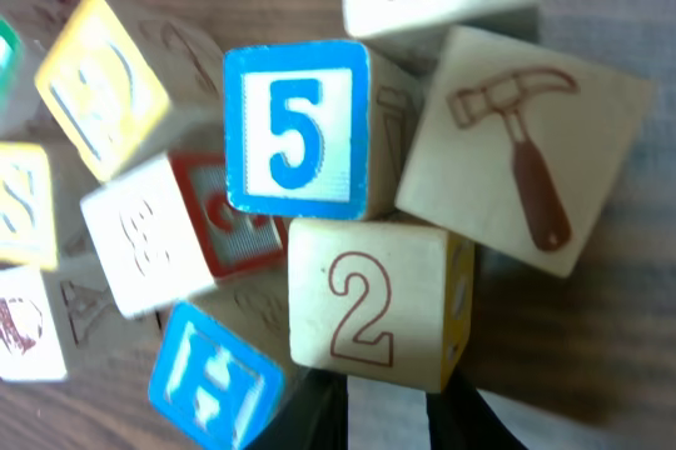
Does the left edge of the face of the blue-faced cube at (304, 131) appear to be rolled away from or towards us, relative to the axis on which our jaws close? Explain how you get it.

Normal (right, down, forward): [-0.45, 0.12, -0.88]
Line between the fingertips: [0.99, 0.01, -0.15]
Result: away from us

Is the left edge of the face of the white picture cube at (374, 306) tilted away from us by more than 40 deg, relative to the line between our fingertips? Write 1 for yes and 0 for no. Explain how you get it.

Normal (right, down, forward): [-0.40, 0.13, -0.91]
Line between the fingertips: [0.99, 0.01, -0.15]
Result: 0

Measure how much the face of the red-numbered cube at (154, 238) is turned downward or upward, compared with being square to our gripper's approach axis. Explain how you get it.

Normal (right, down, forward): [-0.45, 0.11, -0.88]
Fingers: [0.14, -0.42, 0.90]
Result: upward by 18 deg

